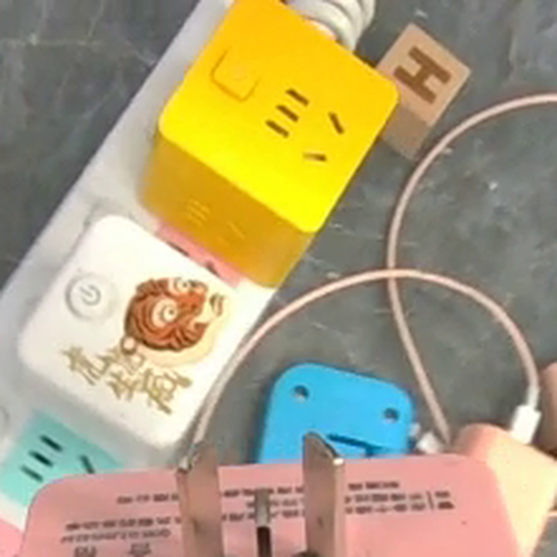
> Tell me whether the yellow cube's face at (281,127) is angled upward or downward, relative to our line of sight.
Up
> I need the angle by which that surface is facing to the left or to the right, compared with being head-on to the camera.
Right by 14°
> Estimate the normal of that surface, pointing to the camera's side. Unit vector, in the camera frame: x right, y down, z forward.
(0.22, -0.30, -0.93)
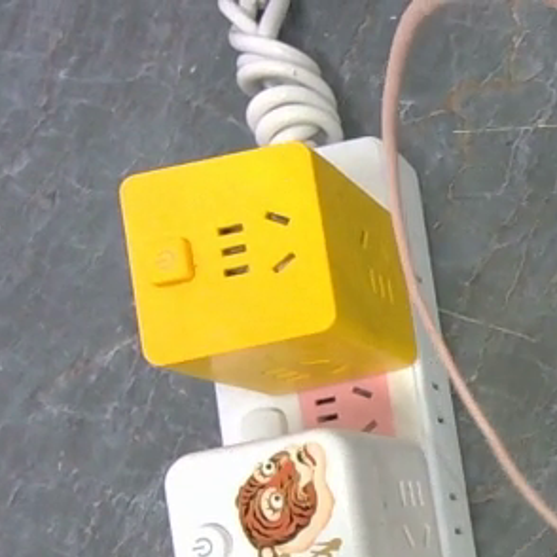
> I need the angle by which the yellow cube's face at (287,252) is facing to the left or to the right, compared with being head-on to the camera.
Left by 31°
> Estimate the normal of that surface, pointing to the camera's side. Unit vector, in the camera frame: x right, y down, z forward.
(-0.50, -0.24, -0.83)
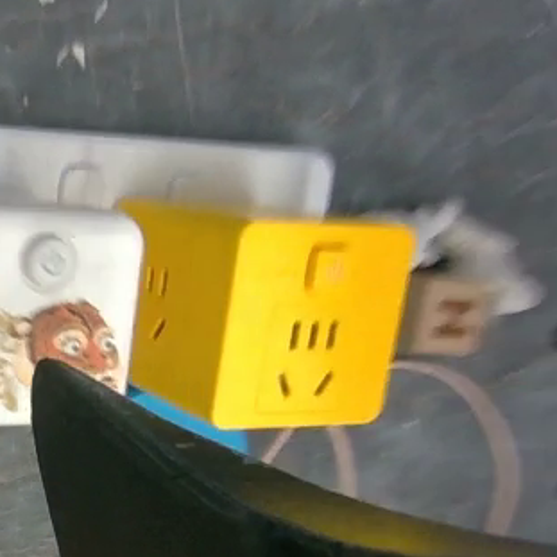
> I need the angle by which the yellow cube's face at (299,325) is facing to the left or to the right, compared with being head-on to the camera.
Right by 45°
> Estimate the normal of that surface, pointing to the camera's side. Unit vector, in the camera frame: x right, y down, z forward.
(0.67, 0.19, -0.72)
